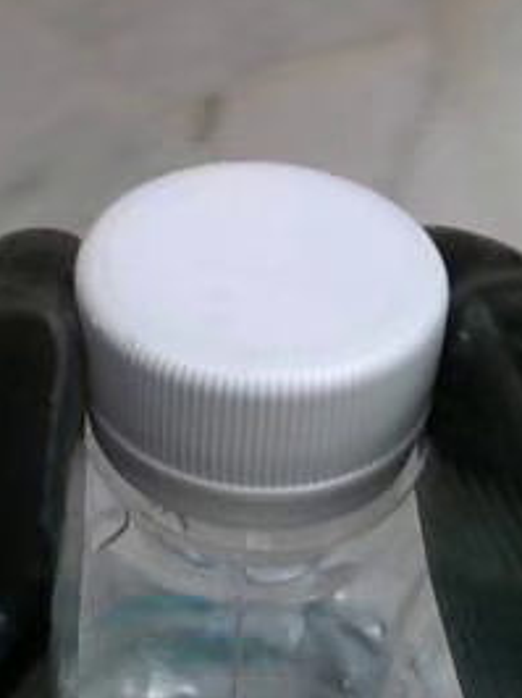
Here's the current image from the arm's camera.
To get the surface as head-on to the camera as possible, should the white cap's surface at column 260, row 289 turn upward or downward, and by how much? turn it down by 50 deg
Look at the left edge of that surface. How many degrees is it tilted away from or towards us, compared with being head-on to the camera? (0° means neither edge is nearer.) towards by 7 deg
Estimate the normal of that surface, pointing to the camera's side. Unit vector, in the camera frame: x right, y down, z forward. (0.08, -0.73, -0.68)
